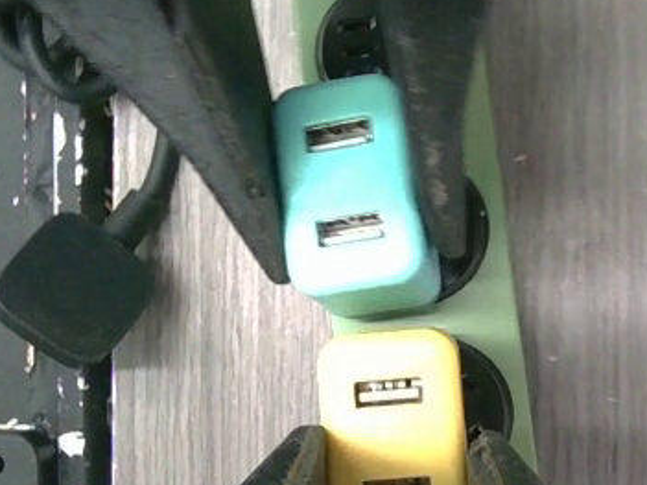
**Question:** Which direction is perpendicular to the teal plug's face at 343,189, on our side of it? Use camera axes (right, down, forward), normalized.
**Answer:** [-0.22, -0.14, -0.96]

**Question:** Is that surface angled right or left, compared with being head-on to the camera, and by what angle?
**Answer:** left by 12°

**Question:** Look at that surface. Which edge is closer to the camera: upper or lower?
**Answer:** the lower edge

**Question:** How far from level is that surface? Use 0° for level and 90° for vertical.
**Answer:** 3°

